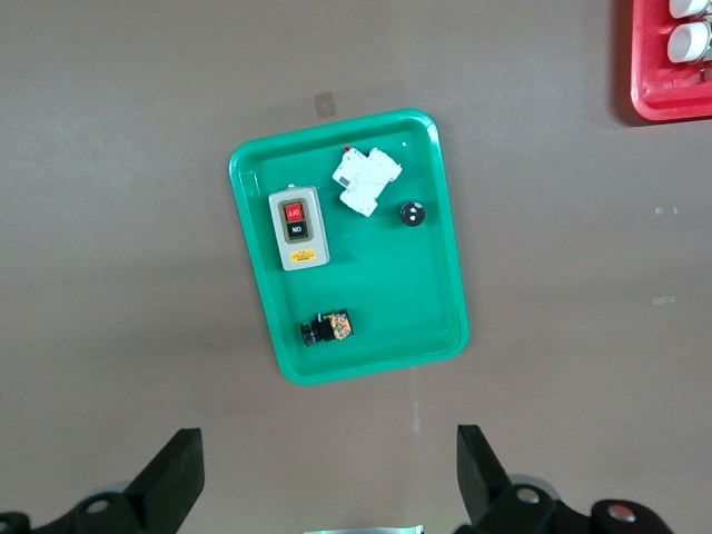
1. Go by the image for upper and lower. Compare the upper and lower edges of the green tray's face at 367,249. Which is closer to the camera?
The upper edge.
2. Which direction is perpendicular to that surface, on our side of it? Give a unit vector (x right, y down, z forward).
[0.00, 0.22, -0.98]
